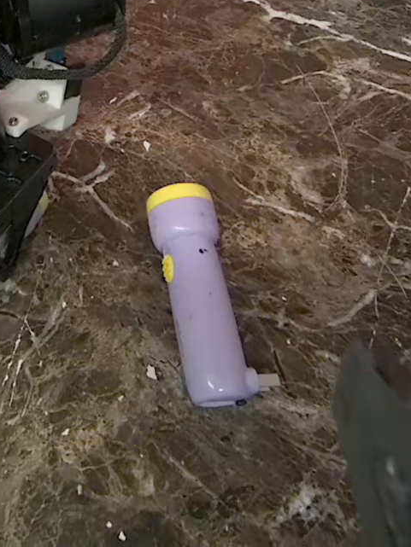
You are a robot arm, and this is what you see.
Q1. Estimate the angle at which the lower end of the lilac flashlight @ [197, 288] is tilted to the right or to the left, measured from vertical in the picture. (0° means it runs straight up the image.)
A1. 13 degrees right.

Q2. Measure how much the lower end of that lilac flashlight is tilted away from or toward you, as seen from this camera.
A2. 16 degrees toward.

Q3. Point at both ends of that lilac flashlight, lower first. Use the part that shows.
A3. [226, 406] and [173, 184]

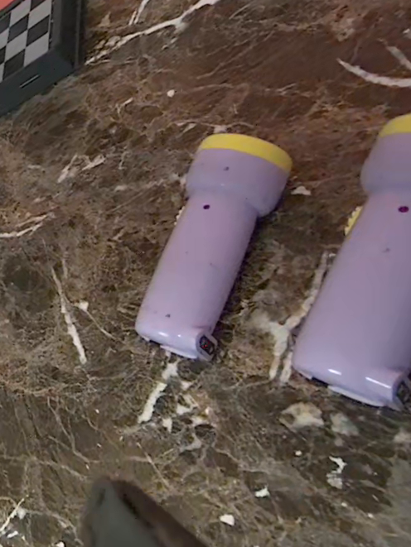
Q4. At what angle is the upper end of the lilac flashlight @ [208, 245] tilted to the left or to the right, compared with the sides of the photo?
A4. 23 degrees right.

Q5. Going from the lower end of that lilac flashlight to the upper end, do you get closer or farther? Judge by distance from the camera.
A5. Farther.

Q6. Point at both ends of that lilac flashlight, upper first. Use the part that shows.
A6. [254, 137] and [165, 348]

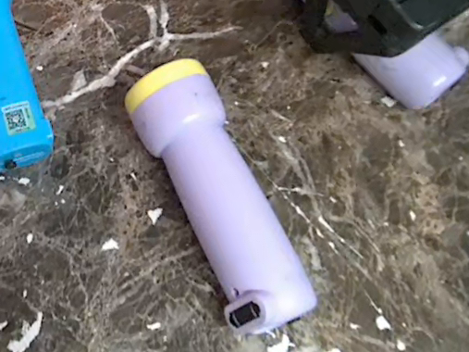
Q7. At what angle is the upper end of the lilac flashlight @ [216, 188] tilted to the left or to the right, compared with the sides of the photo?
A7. 27 degrees left.

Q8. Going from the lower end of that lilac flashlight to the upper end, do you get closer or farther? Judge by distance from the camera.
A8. Farther.

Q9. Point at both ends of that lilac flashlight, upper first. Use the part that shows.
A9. [155, 69] and [285, 324]

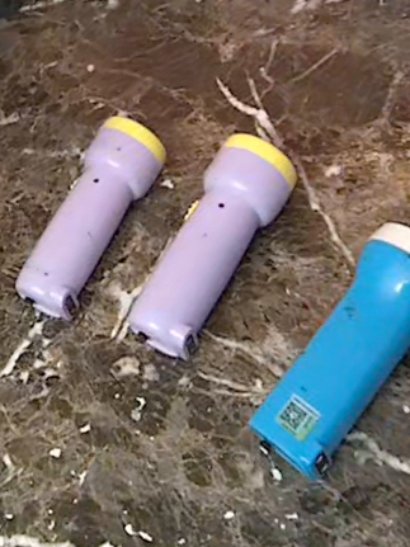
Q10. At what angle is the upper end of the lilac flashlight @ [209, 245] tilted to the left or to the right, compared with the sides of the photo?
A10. 32 degrees right.

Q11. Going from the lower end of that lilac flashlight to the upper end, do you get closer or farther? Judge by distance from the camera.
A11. Farther.

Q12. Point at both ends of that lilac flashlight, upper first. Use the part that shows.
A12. [272, 145] and [147, 343]

